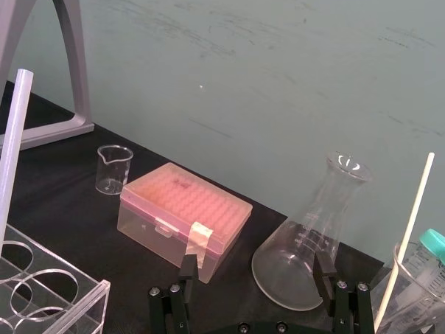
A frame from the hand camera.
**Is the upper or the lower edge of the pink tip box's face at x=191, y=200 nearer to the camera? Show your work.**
Normal (right, down, forward): (0.31, -0.82, -0.48)
Result: lower

